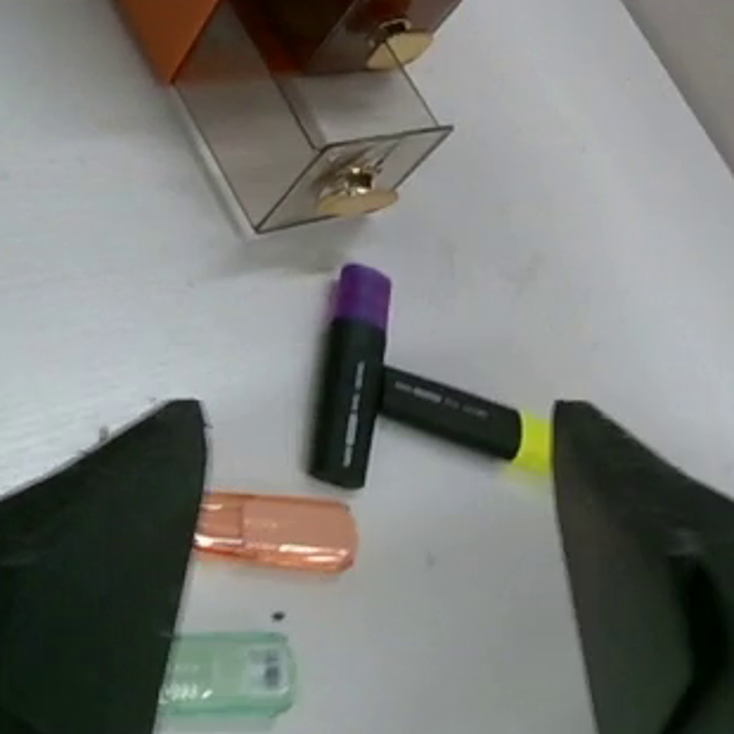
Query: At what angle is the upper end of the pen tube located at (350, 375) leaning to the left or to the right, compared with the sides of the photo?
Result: 9° right
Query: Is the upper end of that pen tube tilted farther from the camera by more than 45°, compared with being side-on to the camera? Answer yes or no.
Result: no
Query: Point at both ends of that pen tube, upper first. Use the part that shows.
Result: (367, 266) and (332, 486)
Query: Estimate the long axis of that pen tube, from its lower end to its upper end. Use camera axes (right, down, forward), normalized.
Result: x=0.13, y=-0.85, z=0.51
